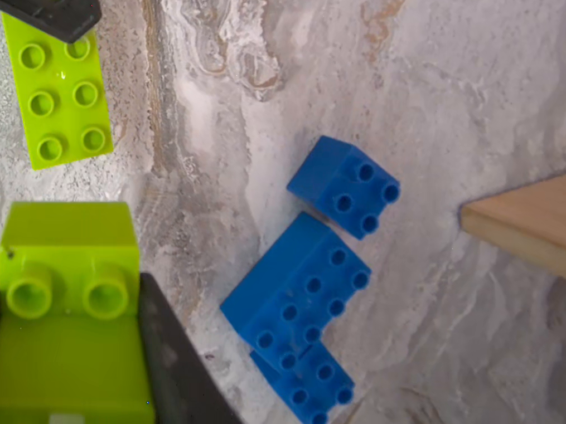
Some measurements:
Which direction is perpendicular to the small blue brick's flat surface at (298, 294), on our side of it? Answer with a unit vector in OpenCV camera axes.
(0.50, 0.31, -0.81)
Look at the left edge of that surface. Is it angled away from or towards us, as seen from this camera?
Towards us
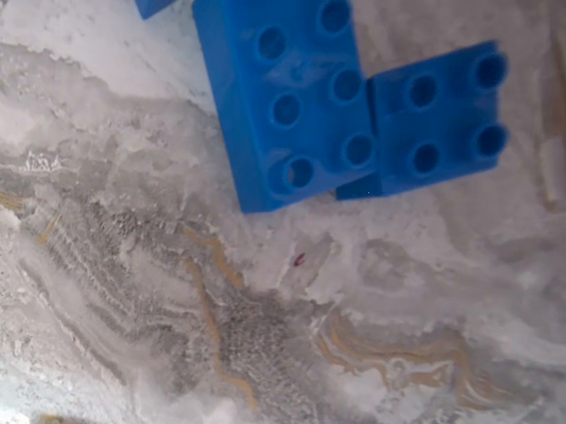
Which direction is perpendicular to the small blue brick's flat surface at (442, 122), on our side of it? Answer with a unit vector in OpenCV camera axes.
(0.34, 0.06, -0.94)
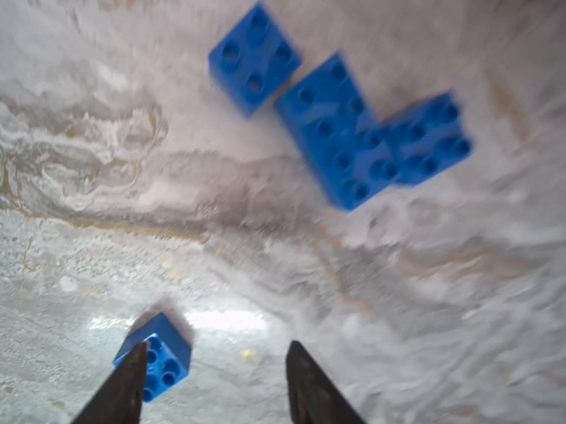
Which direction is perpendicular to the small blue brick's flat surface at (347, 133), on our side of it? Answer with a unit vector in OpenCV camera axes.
(0.22, 0.20, -0.95)
